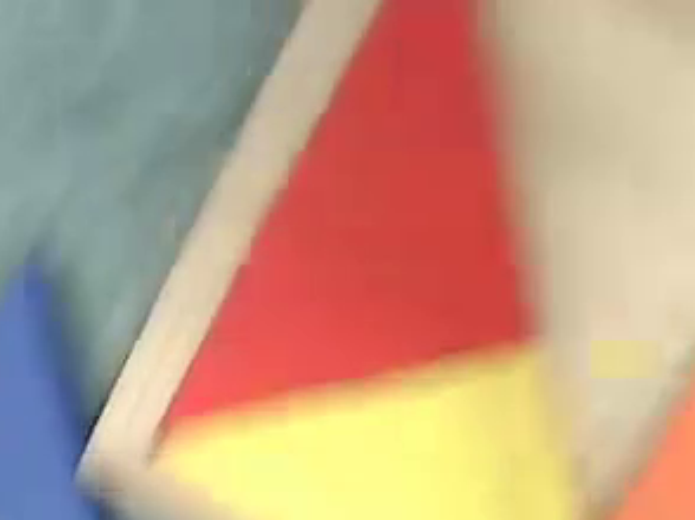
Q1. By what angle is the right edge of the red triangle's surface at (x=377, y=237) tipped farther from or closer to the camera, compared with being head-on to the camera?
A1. 11° closer

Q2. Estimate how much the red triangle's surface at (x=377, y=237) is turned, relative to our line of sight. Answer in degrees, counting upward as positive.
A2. -1

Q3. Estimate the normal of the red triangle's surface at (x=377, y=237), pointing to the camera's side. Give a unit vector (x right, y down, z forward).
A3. (-0.21, 0.03, -0.98)

